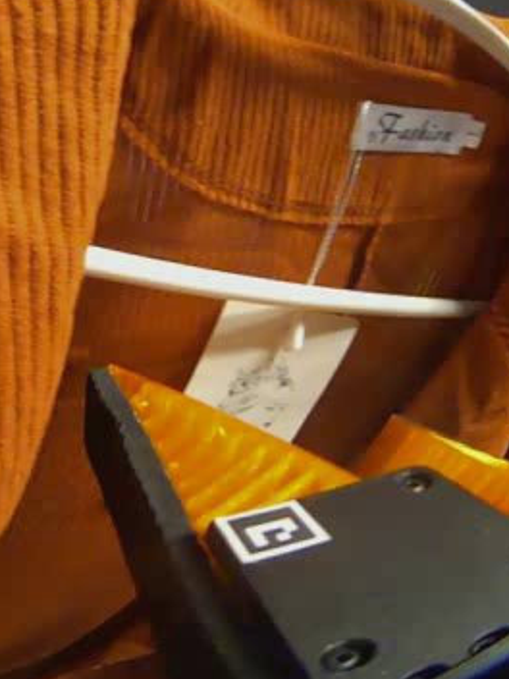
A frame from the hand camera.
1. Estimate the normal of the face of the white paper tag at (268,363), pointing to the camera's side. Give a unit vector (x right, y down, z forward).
[0.44, 0.43, -0.79]
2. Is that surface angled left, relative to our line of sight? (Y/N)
N
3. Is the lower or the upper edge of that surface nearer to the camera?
upper
